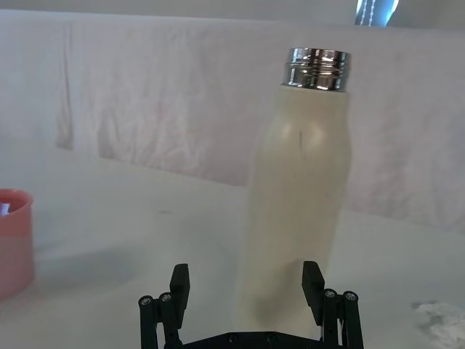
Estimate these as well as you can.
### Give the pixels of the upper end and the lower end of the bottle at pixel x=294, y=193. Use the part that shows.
x=329, y=49 and x=258, y=336

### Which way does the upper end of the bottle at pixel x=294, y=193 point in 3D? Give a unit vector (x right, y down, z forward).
x=0.18, y=-0.95, z=-0.25

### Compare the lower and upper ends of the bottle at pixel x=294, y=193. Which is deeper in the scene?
The lower end.

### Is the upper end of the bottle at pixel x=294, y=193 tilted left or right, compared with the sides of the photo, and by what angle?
Right by 14 degrees.

